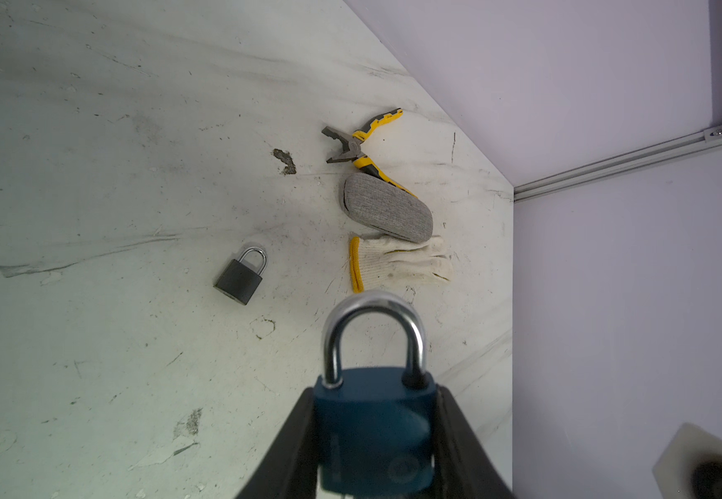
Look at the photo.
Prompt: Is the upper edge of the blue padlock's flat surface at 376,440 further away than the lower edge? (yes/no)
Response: no

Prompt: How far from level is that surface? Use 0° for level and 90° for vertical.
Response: 43°

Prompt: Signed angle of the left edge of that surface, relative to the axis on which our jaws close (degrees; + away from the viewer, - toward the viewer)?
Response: -1

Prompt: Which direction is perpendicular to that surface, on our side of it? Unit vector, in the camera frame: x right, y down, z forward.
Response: x=-0.04, y=0.11, z=-0.99

